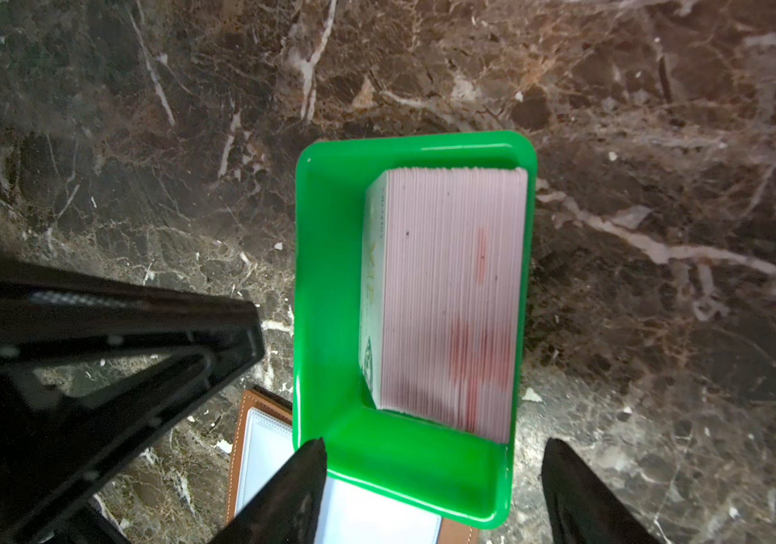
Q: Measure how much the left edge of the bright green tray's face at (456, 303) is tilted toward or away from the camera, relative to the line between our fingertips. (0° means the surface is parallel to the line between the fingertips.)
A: 20 degrees away
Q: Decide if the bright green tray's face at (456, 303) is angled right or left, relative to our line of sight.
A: Left
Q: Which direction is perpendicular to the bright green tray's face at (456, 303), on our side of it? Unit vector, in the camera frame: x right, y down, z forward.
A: (-0.47, 0.03, -0.88)
